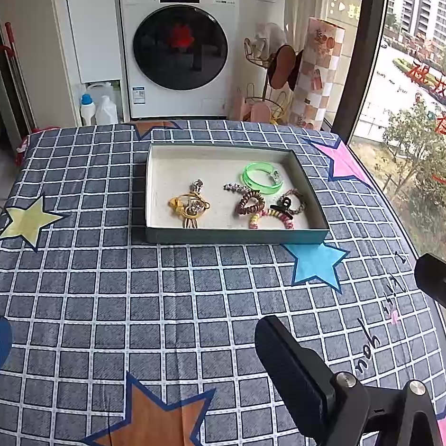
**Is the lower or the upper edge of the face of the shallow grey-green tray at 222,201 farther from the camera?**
Upper.

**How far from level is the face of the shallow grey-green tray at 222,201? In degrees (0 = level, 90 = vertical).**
1°.

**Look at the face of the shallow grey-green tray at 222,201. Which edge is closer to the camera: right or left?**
Left.

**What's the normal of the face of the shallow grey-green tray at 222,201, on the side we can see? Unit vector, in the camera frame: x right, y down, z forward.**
(0.15, -0.65, -0.74)

